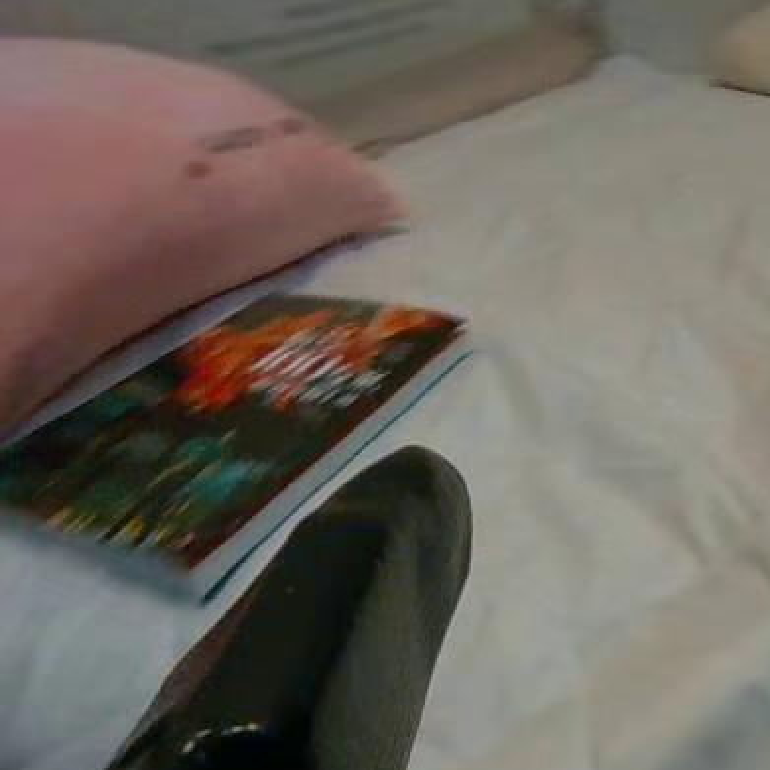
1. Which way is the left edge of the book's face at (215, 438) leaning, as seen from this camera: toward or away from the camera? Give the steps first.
Normal (right, down, forward): (-0.20, -0.84, -0.50)
Result: away from the camera
